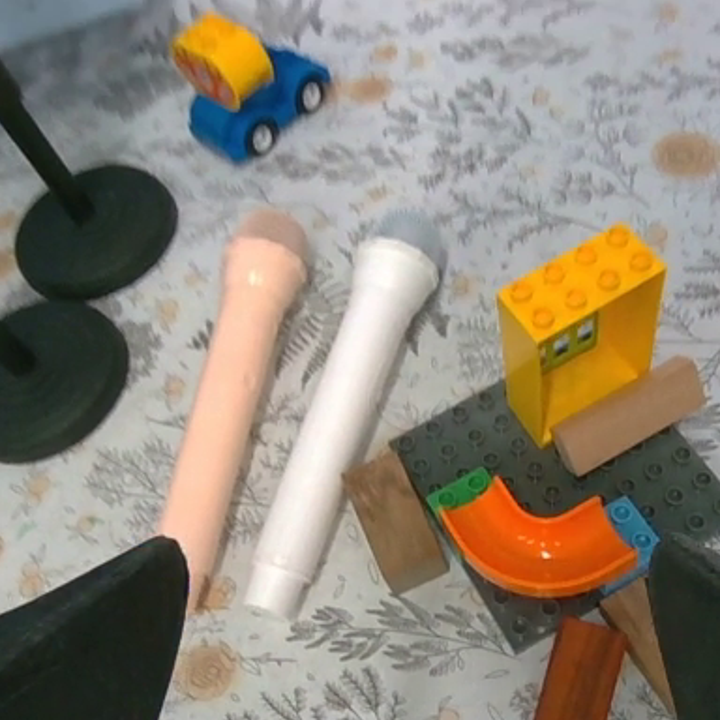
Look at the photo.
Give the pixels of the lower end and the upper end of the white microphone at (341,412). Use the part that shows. (266,612) and (417,212)
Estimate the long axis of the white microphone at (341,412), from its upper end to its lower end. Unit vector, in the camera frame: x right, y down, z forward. x=-0.33, y=0.86, z=-0.40
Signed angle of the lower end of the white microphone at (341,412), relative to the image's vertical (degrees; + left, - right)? 21
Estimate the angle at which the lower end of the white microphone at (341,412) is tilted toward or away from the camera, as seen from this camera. toward by 21 degrees
